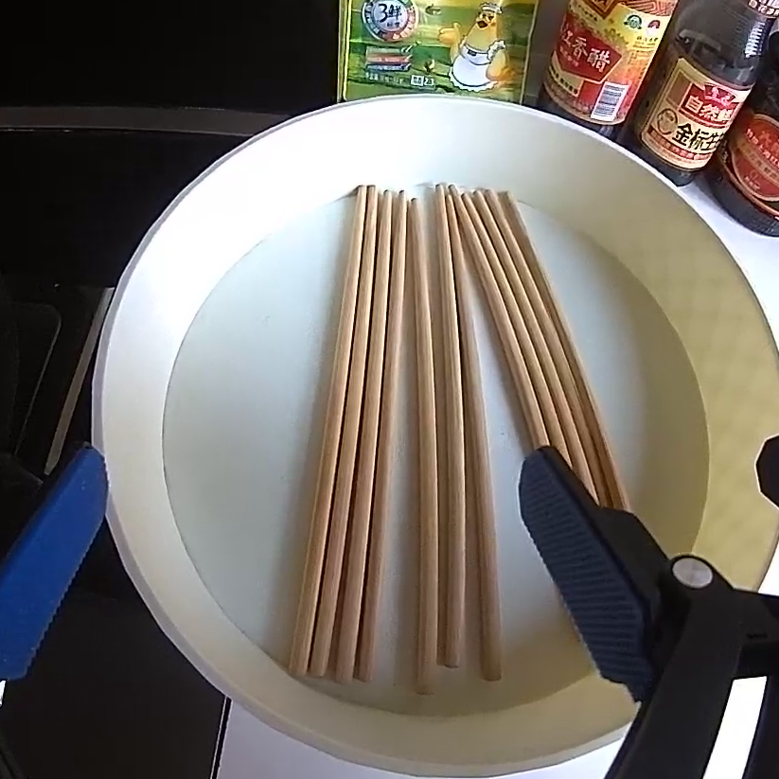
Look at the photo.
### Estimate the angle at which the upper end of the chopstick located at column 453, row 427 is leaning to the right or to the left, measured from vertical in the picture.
To the left by 1 degree.

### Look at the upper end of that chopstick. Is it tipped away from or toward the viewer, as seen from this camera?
Away from the viewer.

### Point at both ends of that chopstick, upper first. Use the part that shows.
column 439, row 185 and column 450, row 666

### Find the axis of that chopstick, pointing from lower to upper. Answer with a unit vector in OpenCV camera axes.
[0.01, -0.93, 0.37]

